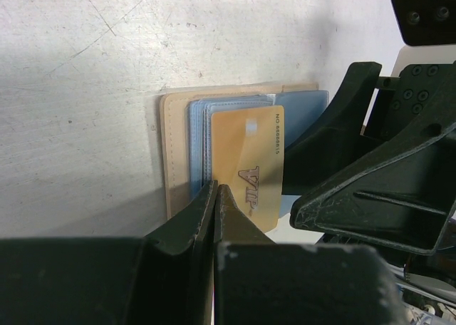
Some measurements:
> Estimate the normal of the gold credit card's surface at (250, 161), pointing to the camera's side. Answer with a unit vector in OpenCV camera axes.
[0.59, 0.24, -0.77]
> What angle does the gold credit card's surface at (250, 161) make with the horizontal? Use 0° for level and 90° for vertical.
12°
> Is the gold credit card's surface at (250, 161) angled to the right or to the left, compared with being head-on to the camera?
To the right
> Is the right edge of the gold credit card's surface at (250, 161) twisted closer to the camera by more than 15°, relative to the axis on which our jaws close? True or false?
False
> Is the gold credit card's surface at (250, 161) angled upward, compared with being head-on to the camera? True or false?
False
